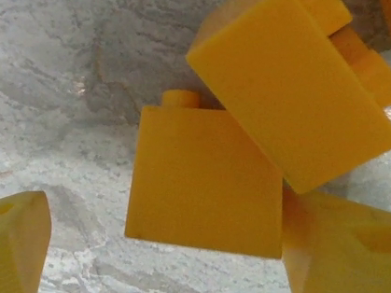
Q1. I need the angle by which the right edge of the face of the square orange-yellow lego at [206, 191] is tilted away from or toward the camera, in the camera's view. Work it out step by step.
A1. Normal (right, down, forward): (-0.17, -0.03, -0.98)
Result: 8° toward the camera.

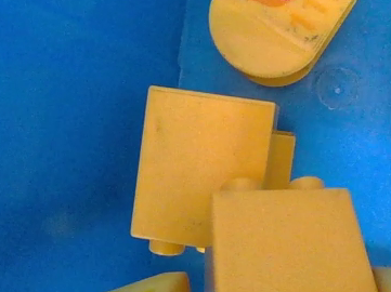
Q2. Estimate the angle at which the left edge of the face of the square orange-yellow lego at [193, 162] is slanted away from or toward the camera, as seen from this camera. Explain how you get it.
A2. Normal (right, down, forward): (-0.13, 0.00, -0.99)
Result: 8° away from the camera.

